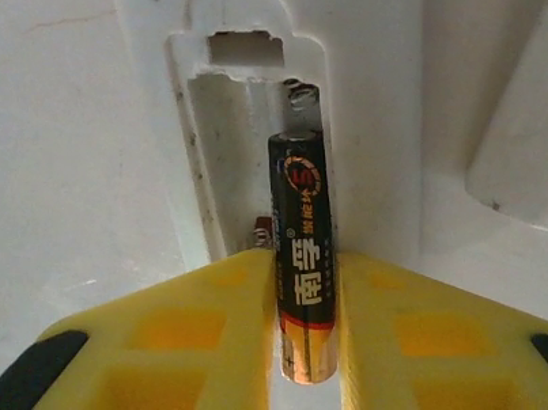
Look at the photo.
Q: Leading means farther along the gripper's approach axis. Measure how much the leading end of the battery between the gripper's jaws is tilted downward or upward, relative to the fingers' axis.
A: 75° upward.
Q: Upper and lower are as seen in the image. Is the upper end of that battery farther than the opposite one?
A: No.
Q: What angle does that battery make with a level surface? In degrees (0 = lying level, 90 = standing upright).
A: 18°.
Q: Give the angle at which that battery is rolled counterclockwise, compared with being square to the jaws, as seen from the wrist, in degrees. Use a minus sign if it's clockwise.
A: 3
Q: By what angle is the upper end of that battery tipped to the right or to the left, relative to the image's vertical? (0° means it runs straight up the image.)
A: 3° to the left.
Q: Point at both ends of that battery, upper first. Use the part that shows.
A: 296,131 and 309,383
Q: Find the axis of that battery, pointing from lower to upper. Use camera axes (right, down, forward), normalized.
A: [-0.06, -0.91, -0.41]
